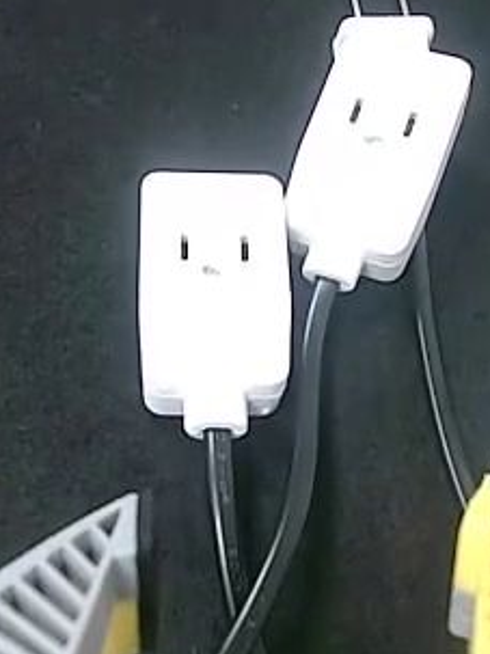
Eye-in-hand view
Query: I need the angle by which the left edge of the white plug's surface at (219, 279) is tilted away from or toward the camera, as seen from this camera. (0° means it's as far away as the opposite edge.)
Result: 6 degrees toward the camera.
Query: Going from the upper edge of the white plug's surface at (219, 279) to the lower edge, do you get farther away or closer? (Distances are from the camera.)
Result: Closer.
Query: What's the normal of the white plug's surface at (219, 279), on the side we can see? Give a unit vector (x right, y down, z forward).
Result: x=0.11, y=-0.44, z=-0.89
